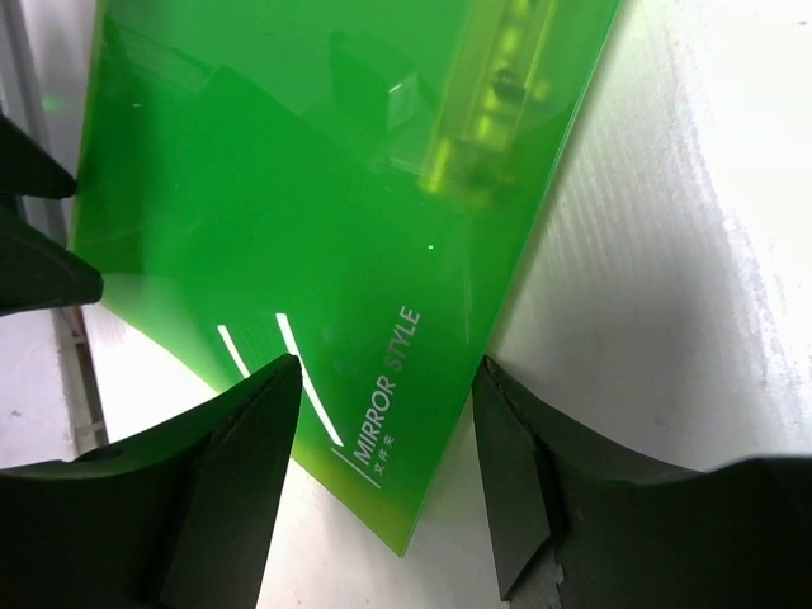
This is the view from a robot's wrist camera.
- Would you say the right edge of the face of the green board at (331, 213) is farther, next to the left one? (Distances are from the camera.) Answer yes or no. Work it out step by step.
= Normal (right, down, forward): x=-0.52, y=0.09, z=-0.85
Result: no
